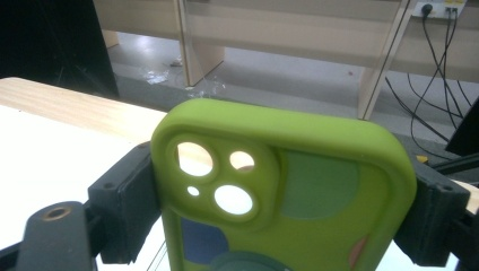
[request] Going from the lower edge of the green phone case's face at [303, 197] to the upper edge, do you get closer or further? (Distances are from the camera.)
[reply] closer
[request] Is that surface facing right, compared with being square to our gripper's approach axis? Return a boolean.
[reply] false
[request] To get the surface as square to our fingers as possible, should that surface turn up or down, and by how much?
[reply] turn it 7 degrees up
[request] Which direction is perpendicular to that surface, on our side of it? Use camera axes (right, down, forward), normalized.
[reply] x=-0.21, y=0.40, z=-0.89
